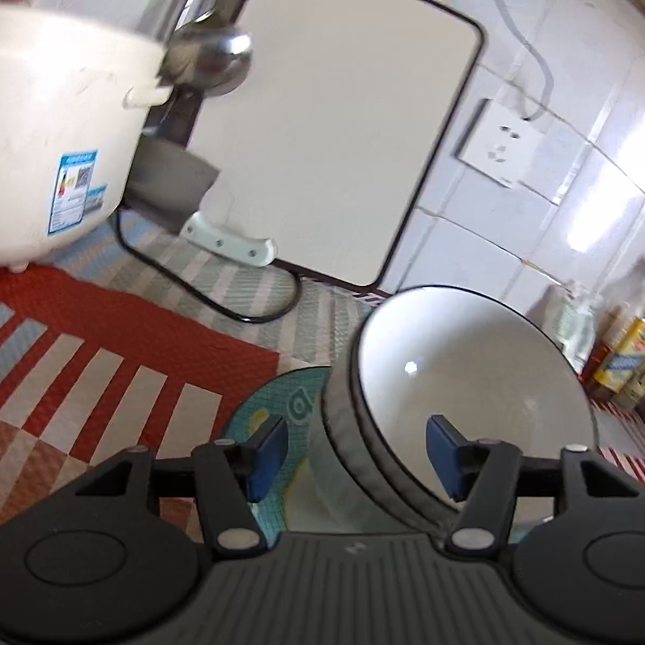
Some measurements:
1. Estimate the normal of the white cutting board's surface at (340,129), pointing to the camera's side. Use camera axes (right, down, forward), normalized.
[0.02, 0.41, -0.91]
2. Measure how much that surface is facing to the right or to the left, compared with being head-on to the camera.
Right by 4 degrees.
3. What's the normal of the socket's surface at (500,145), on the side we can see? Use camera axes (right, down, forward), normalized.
[0.02, 0.51, -0.86]
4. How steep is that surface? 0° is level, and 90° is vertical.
89 degrees.
